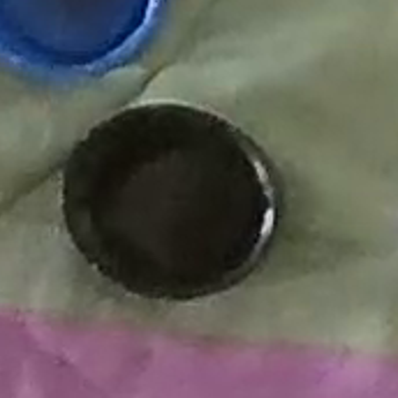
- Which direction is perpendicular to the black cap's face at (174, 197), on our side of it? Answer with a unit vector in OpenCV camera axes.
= x=-0.18, y=0.08, z=-0.98
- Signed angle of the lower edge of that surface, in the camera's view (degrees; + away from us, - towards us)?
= 4
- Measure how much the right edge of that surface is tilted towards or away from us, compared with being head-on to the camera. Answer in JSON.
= {"direction": "towards", "degrees": 11}
